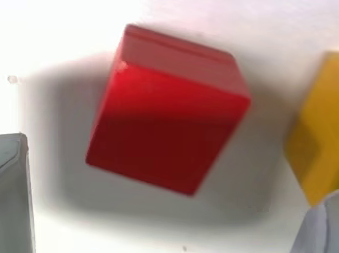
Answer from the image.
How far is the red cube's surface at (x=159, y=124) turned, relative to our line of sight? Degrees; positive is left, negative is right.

-1

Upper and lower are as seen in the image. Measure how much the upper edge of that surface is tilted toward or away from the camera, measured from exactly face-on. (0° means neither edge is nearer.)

Toward by 28 degrees

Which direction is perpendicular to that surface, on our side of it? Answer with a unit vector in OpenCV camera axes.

x=0.03, y=0.48, z=-0.88

